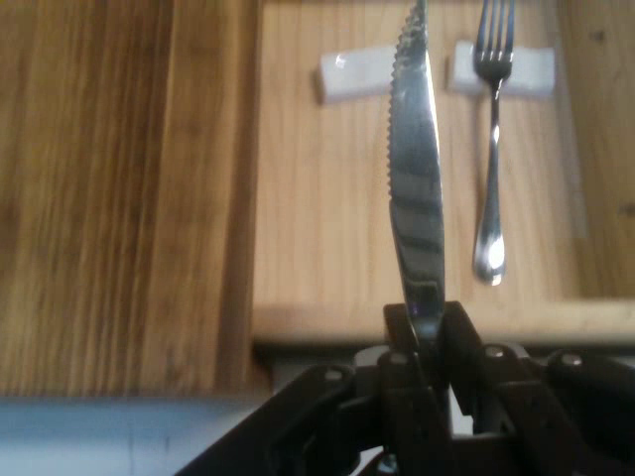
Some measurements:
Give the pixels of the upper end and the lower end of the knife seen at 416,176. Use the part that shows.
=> 407,1 and 425,340
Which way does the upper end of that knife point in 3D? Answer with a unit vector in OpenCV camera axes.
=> x=-0.09, y=-0.97, z=-0.22
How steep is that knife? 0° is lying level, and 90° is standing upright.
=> 31 deg
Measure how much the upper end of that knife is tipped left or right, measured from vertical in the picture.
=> 3 deg left
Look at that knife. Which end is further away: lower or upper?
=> lower
